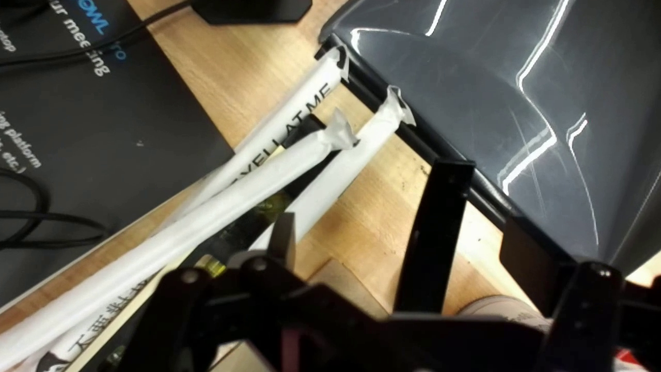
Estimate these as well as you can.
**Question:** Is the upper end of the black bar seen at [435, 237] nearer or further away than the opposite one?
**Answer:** Nearer.

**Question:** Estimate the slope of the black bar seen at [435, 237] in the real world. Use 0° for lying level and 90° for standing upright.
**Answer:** 5°.

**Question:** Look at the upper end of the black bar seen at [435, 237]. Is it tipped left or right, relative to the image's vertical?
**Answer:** Right.

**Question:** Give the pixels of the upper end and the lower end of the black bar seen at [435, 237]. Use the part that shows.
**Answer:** [449, 157] and [420, 319]

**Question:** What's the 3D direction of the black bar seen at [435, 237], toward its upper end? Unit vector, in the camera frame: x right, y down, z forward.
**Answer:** [0.13, -0.98, -0.17]

